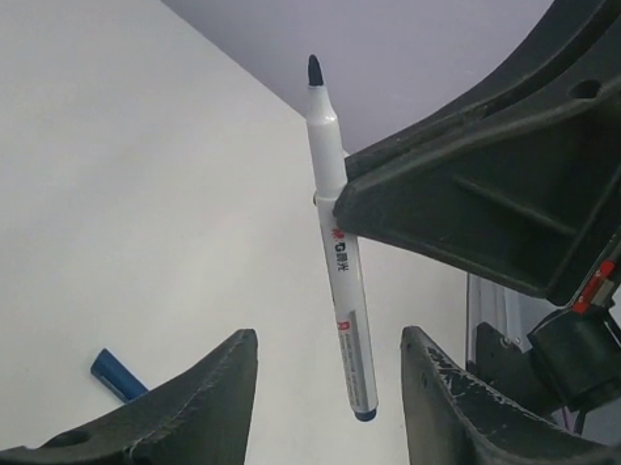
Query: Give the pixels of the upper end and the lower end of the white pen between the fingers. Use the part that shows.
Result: <309, 56> and <368, 421>
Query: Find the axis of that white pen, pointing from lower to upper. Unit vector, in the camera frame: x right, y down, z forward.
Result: x=-0.17, y=-0.87, z=-0.46
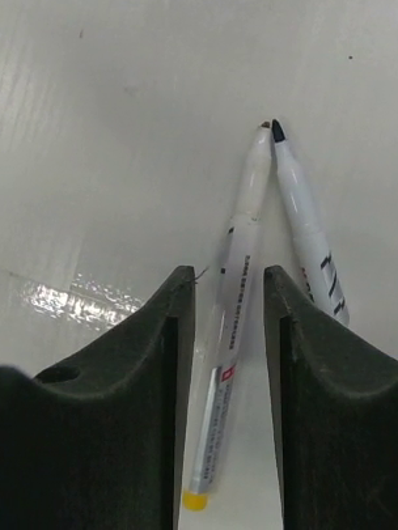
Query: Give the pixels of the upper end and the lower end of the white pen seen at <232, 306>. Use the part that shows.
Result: <262, 122> and <199, 511>
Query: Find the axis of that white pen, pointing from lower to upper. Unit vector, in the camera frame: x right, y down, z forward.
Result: x=0.14, y=-0.97, z=-0.22
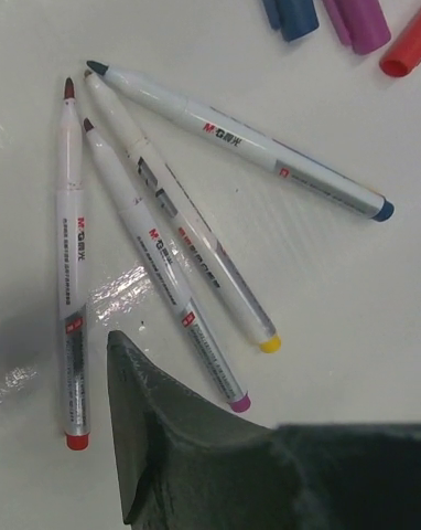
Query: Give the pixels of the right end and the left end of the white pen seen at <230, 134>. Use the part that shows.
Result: <390, 215> and <87, 62>
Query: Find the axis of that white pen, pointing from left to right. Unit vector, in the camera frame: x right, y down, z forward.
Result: x=0.80, y=0.35, z=0.49
